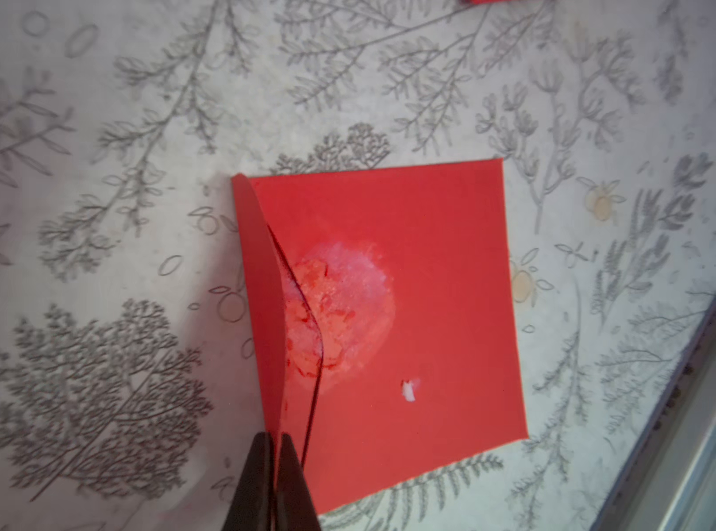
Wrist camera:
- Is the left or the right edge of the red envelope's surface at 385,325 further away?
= The right edge
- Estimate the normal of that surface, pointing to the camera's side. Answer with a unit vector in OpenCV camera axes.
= x=0.49, y=0.00, z=-0.87
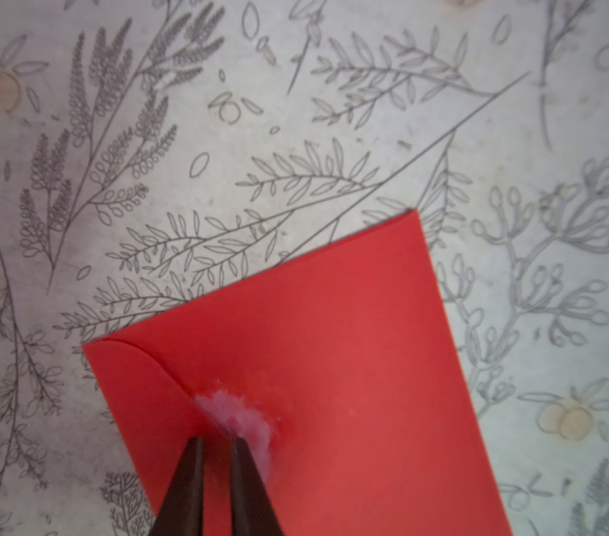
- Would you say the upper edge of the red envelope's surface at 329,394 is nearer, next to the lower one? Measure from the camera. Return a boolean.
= True
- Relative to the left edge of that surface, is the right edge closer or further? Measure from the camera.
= Further
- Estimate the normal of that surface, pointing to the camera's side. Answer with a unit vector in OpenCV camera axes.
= x=0.25, y=0.09, z=-0.96
